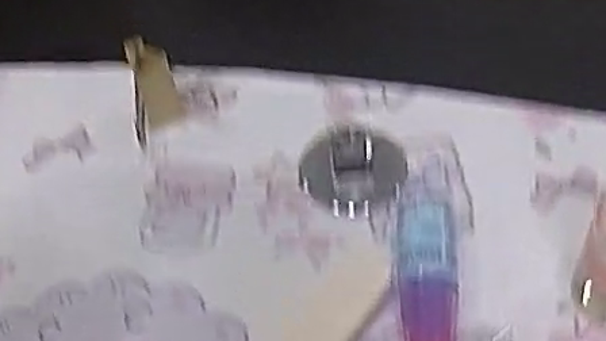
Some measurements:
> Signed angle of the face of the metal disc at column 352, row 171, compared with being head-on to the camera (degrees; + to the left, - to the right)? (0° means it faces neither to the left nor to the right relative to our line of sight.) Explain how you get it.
Normal (right, down, forward): x=-0.08, y=-0.61, z=-0.79
Result: 2
